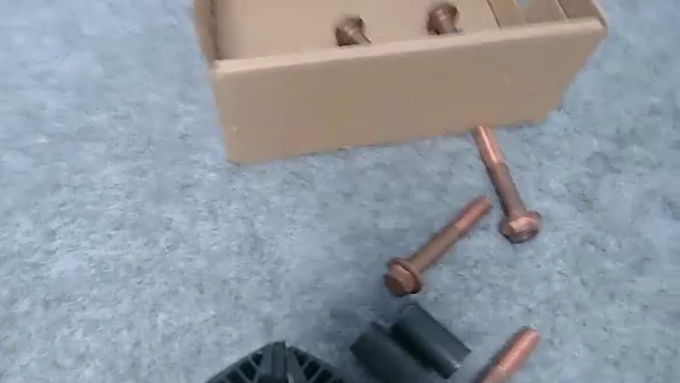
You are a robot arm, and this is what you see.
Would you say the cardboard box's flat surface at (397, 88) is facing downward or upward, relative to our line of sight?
Downward
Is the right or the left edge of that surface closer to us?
The left edge
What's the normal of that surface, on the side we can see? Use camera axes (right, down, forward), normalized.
(0.20, 0.82, -0.54)
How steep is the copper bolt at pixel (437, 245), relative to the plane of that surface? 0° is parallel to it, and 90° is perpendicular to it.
34°
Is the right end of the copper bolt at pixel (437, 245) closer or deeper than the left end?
Deeper
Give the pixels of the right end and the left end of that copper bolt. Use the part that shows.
(488, 198) and (389, 289)
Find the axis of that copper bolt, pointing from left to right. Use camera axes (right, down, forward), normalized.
(0.68, -0.50, 0.54)
